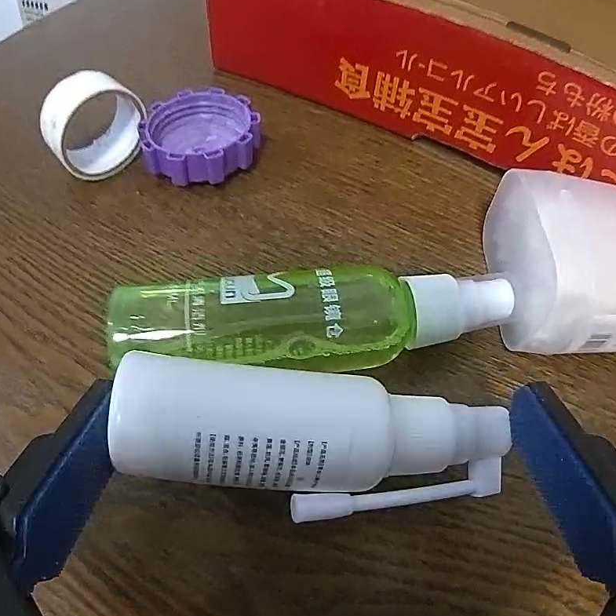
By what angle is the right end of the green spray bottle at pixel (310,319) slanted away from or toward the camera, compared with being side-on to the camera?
away from the camera by 13 degrees

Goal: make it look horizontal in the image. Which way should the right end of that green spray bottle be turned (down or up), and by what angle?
turn it down by 2 degrees

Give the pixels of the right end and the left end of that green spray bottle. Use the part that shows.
(515,307) and (105,322)

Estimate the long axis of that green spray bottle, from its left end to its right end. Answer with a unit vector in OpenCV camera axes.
x=0.98, y=-0.03, z=0.18

